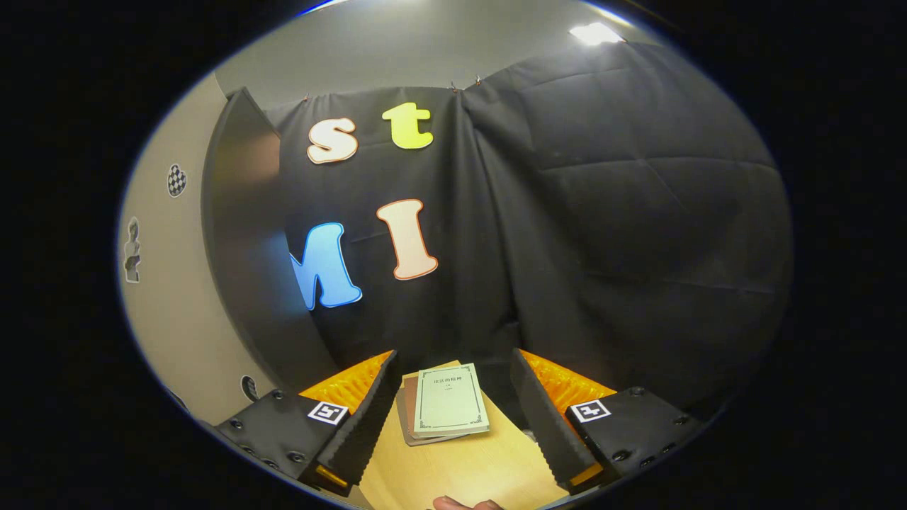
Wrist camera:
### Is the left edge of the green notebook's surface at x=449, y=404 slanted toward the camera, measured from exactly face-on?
Nope

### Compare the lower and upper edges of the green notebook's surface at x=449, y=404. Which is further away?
Upper

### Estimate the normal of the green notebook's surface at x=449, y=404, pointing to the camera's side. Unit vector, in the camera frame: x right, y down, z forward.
[-0.22, -0.93, -0.30]

